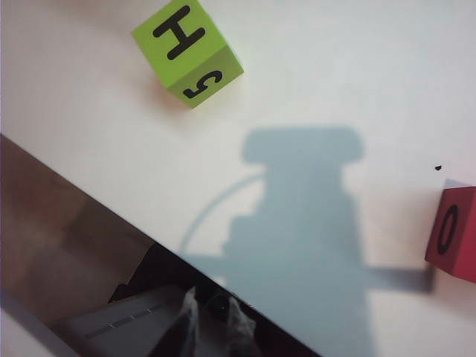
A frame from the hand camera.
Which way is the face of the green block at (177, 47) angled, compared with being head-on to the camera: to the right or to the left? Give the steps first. Normal (right, down, forward): (-0.23, -0.06, -0.97)
Result: Left
